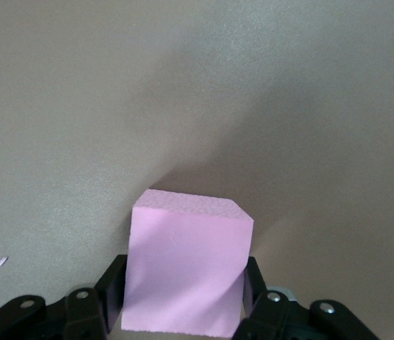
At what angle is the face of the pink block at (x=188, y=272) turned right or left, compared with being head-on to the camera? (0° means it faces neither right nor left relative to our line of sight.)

5° right

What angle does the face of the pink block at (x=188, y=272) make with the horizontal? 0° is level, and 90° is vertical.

3°

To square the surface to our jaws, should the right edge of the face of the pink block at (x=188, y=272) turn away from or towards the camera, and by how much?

turn it 7° towards the camera

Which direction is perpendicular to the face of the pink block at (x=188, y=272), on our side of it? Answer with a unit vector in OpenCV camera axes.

x=0.10, y=0.04, z=-0.99

